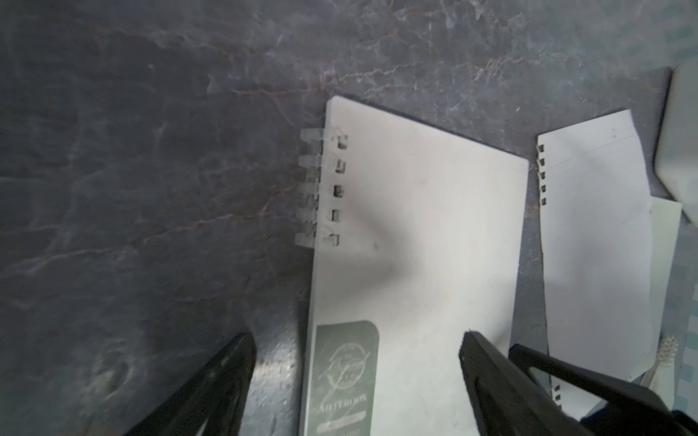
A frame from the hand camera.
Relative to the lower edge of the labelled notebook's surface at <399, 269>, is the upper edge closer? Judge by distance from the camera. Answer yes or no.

Yes

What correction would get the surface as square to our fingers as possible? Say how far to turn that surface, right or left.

Turn it left by 28 degrees

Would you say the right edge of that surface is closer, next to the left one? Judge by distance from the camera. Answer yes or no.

No

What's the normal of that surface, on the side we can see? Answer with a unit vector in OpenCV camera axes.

(0.43, 0.10, -0.90)

